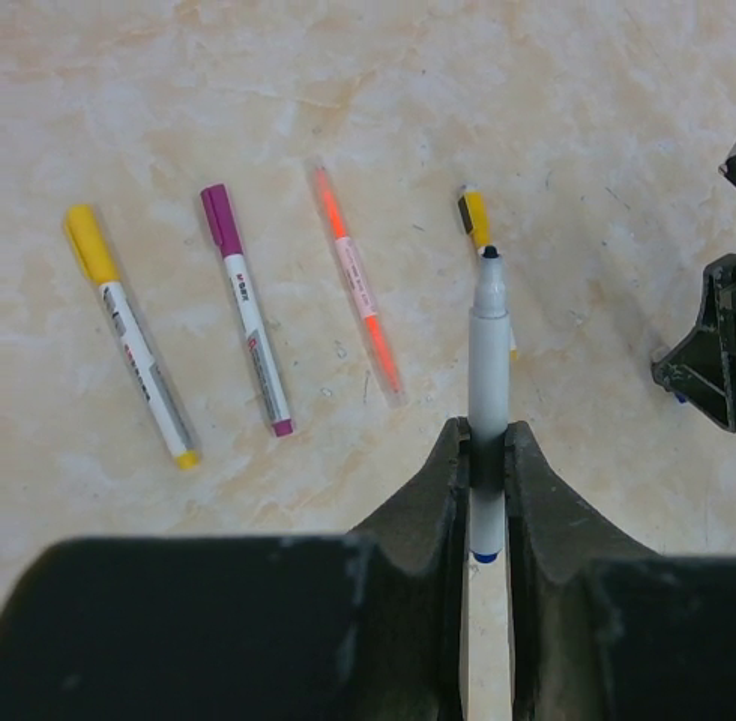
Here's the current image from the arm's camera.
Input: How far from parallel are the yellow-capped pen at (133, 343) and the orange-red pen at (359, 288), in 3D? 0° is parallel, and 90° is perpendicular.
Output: 5°.
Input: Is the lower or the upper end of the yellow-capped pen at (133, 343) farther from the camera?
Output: Upper.
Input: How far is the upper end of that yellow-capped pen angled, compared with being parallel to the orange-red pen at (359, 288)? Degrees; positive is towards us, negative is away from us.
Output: -2
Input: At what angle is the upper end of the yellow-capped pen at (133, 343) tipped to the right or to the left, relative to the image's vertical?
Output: Left by 24°.
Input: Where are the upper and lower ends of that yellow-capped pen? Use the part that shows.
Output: (71, 207) and (189, 467)
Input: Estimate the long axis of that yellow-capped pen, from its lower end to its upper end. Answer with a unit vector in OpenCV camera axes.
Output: [-0.42, -0.90, 0.11]
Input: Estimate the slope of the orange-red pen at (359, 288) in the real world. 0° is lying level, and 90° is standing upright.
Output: 1°.
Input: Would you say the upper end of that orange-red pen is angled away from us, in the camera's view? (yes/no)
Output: Yes.
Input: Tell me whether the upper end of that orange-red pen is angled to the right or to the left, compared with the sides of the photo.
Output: Left.
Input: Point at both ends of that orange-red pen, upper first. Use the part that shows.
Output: (315, 166) and (400, 402)
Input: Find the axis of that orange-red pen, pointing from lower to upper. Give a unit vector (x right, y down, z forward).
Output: [-0.33, -0.94, 0.11]
